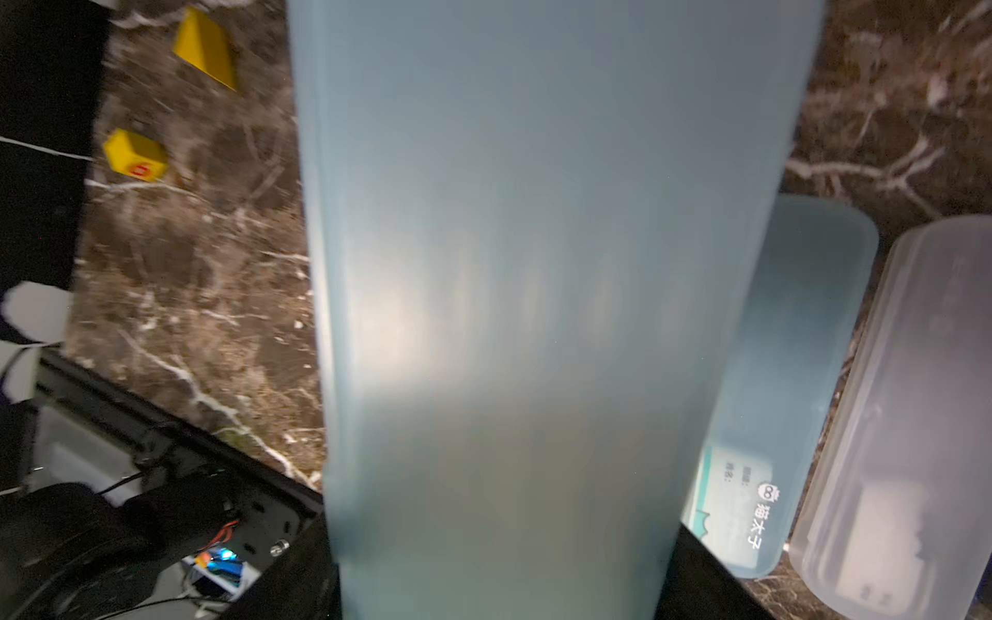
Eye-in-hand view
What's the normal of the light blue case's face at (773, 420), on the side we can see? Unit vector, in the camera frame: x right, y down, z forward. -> [-0.23, -0.02, -0.97]
